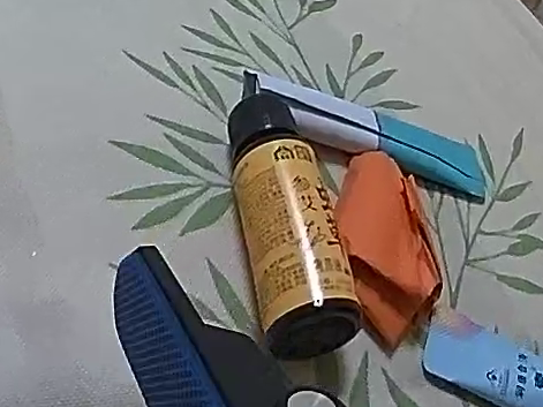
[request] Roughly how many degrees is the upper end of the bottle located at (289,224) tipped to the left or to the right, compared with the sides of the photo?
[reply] to the left by 13°
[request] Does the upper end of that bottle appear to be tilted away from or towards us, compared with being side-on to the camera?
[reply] away from us
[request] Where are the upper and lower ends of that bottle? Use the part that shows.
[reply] (254,93) and (315,357)
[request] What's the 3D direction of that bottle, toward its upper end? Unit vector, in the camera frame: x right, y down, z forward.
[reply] x=-0.20, y=-0.78, z=0.59
